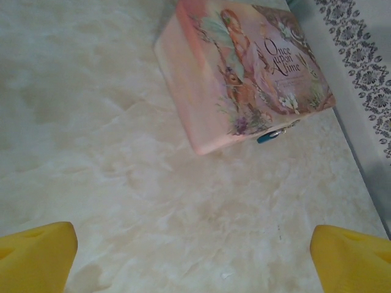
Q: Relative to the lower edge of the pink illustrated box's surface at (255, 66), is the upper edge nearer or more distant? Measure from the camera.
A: More distant.
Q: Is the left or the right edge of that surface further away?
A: The right edge.
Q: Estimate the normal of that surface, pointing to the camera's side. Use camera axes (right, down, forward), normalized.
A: [0.53, -0.29, -0.80]
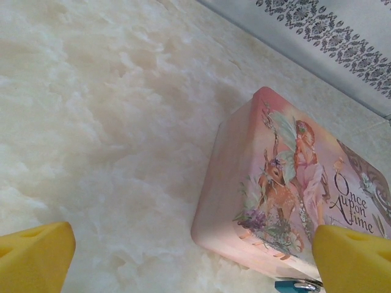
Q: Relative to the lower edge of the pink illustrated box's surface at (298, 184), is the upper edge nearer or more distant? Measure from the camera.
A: More distant.
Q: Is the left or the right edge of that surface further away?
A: The right edge.
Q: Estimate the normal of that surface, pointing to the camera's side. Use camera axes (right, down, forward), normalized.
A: [0.51, -0.40, -0.76]
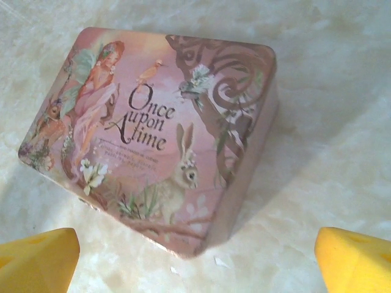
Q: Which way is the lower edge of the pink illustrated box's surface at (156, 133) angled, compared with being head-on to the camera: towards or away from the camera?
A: Towards the camera.
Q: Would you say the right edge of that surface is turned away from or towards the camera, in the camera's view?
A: Towards the camera.
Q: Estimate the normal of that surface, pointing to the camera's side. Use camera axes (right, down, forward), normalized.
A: [-0.37, -0.28, -0.88]
